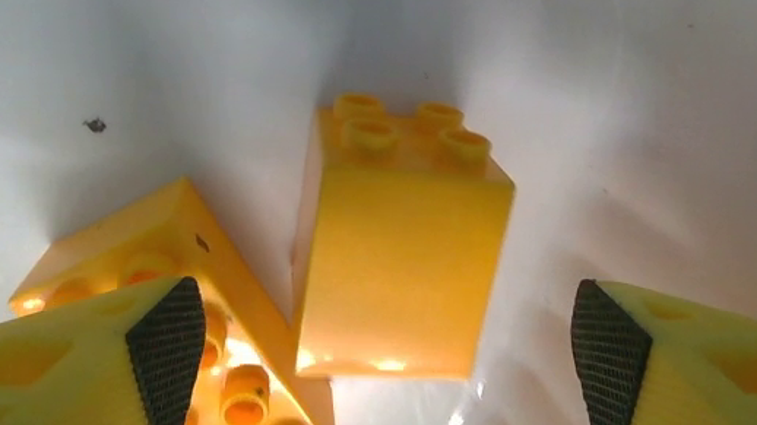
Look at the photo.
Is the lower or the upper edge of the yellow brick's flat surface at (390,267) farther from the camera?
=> Lower
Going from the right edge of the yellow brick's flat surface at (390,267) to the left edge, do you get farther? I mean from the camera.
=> No
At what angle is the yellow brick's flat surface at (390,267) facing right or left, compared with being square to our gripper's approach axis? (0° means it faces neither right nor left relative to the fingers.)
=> 11 deg right
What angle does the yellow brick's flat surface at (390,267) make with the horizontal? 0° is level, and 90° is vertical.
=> 2 deg
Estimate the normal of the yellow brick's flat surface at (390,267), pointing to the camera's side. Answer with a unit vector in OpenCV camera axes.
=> x=0.16, y=0.44, z=-0.89
